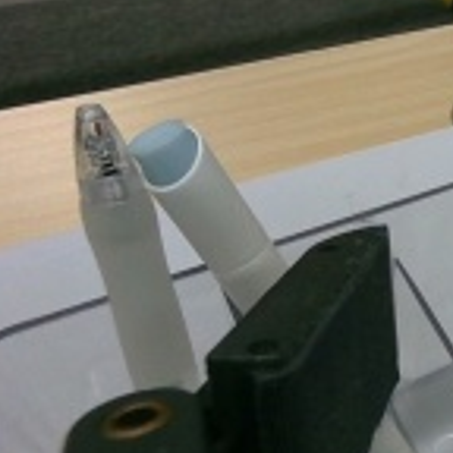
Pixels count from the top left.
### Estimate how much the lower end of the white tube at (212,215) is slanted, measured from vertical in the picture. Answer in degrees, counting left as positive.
-35

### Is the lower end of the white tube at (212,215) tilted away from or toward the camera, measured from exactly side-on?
away from the camera

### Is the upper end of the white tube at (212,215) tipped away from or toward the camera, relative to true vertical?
away from the camera

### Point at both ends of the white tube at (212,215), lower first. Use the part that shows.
(269,297) and (151,127)

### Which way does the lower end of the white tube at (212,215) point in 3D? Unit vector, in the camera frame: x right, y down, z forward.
(0.49, 0.78, 0.39)

